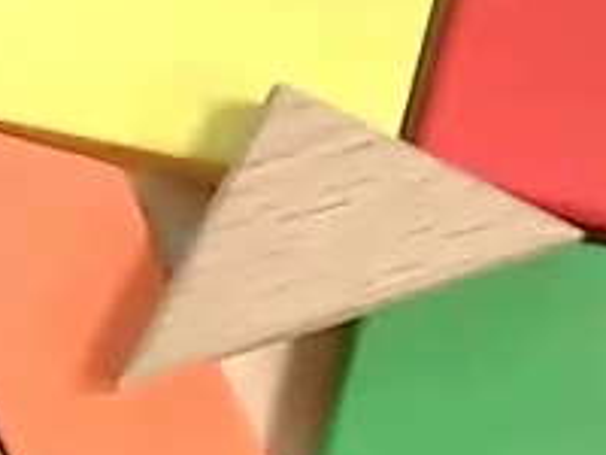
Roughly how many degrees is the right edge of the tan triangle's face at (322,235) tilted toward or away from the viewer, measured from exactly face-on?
5° away.
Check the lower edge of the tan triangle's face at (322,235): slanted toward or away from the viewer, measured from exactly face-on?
Toward.
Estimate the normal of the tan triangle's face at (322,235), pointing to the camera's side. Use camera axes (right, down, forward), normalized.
x=0.08, y=-0.24, z=-0.97
